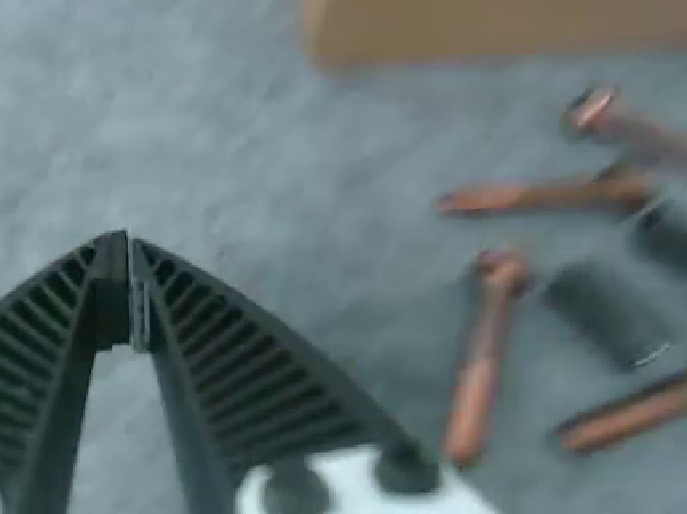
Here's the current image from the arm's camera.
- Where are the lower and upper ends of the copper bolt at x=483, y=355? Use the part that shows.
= x=456, y=465 and x=509, y=249
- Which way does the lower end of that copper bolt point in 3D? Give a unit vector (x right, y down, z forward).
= [-0.33, 0.82, -0.46]
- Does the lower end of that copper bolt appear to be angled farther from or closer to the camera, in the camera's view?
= Closer to the camera.
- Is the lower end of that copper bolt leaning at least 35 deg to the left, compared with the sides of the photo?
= No.
